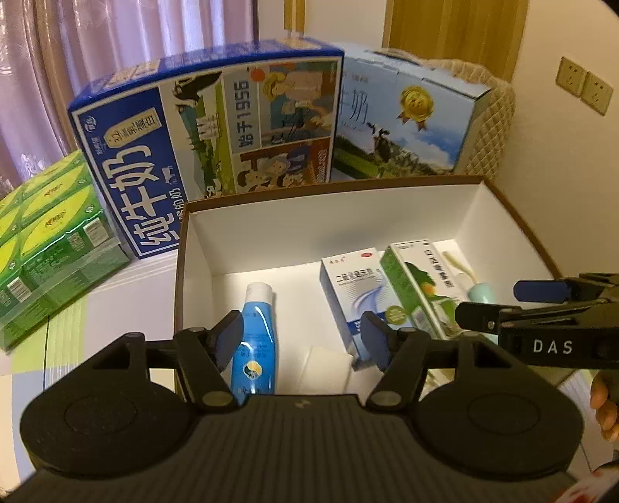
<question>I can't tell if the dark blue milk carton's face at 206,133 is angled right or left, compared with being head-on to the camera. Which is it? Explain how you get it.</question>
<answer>Normal (right, down, forward): (0.40, 0.73, -0.56)
Result: Right</answer>
